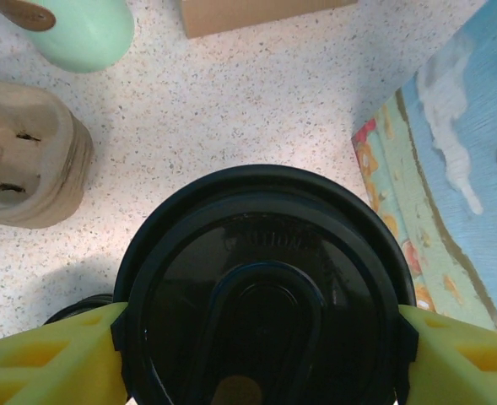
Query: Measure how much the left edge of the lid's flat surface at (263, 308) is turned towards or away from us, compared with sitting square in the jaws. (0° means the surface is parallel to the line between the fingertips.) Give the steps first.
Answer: Normal (right, down, forward): (-0.01, 0.01, -1.00)
Line between the fingertips: (1.00, 0.00, -0.04)
Result: towards by 2 degrees
